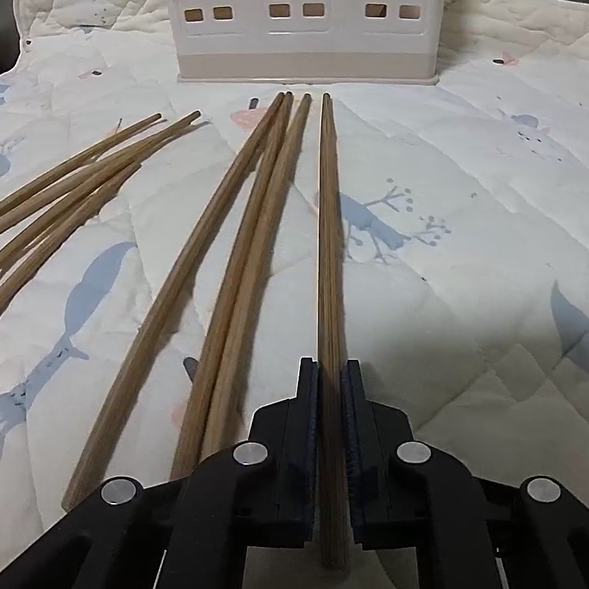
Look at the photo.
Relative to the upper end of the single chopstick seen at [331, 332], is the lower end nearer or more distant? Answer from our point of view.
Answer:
nearer
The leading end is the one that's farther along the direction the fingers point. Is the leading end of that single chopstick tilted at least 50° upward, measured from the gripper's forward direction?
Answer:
nope
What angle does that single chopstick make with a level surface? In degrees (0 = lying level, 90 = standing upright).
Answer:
0°
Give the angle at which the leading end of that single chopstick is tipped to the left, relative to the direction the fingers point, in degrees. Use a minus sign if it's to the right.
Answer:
0
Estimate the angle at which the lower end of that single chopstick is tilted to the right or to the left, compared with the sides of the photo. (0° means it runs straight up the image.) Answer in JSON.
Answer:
{"direction": "right", "degrees": 1}
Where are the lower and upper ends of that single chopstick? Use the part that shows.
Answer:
[333, 568] and [328, 93]
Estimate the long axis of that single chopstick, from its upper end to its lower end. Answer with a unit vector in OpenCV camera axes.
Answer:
[-0.05, 0.79, -0.61]
